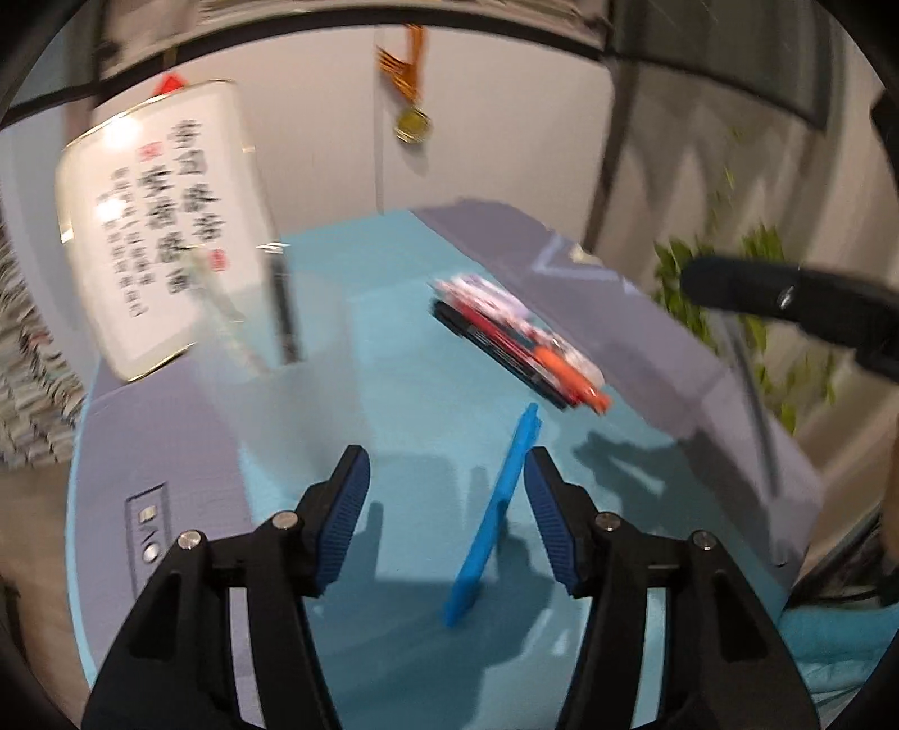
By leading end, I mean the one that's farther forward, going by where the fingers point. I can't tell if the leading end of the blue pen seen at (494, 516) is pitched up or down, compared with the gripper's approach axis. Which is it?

up

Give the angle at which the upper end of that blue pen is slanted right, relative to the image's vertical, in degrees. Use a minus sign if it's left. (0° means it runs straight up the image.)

21

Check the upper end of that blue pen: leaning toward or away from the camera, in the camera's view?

away

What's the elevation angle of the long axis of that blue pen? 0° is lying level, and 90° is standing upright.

1 degree

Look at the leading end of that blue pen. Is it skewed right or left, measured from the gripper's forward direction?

right

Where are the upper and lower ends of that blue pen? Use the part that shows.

(533, 402) and (448, 626)

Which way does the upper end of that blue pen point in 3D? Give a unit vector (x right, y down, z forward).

x=0.38, y=-0.64, z=0.67

